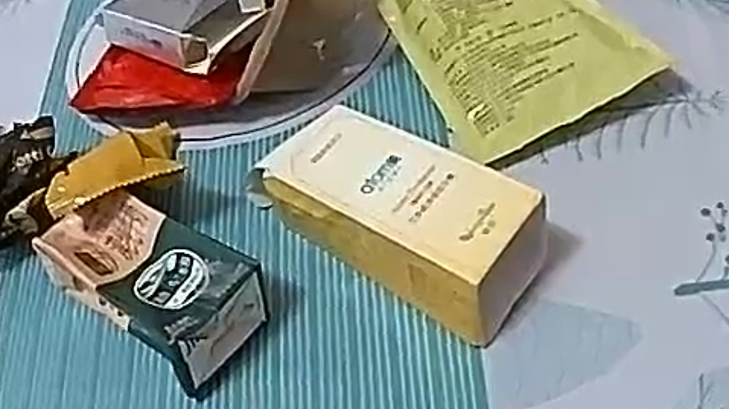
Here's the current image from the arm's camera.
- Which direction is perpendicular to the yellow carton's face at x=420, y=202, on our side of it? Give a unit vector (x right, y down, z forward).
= x=-0.22, y=-0.61, z=-0.76
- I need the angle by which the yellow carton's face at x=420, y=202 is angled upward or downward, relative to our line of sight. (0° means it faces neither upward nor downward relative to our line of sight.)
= Up by 39 degrees
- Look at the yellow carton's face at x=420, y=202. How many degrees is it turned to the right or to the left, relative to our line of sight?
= Left by 13 degrees
